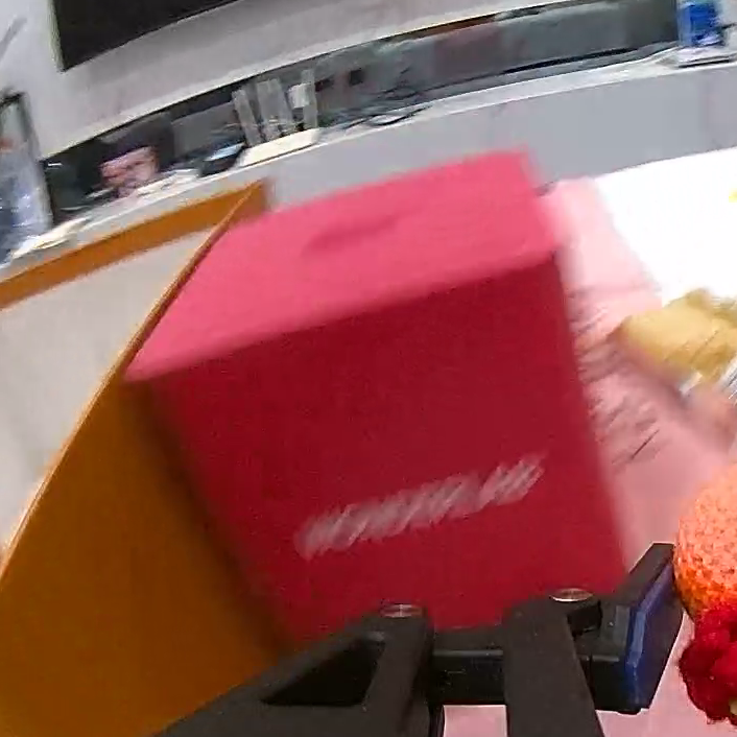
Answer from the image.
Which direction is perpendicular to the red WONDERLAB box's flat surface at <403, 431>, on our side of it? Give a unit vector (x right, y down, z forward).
[-0.04, 0.47, -0.88]
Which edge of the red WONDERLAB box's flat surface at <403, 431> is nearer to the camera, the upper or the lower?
the upper edge
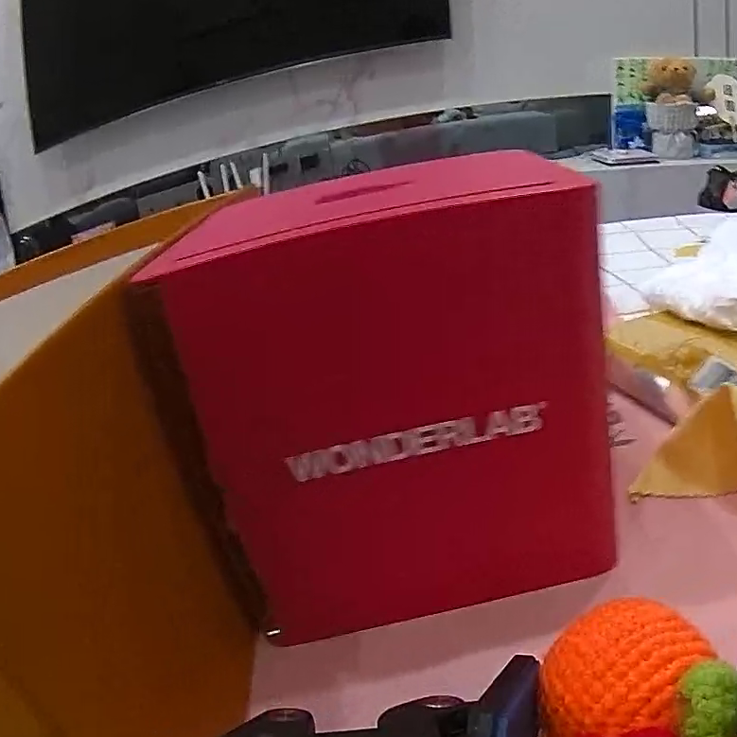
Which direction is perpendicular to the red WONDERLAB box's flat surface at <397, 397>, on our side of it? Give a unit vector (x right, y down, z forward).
[0.01, 0.39, -0.92]
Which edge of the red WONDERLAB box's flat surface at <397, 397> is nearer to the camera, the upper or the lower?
the upper edge
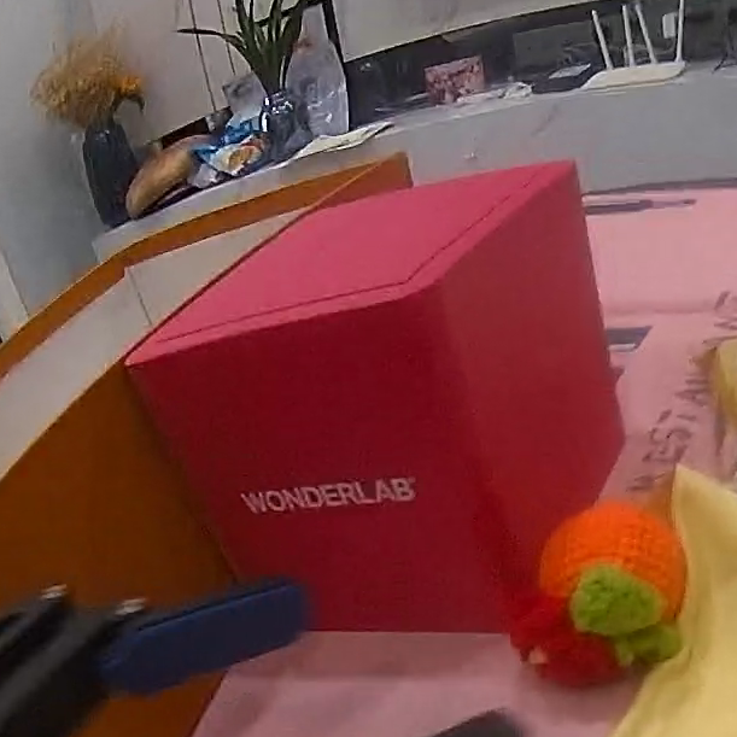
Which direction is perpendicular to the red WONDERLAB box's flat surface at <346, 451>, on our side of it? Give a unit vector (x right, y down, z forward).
[-0.44, 0.50, -0.74]
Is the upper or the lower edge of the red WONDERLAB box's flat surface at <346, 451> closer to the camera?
the upper edge
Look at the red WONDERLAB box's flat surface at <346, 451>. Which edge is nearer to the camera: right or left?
the right edge
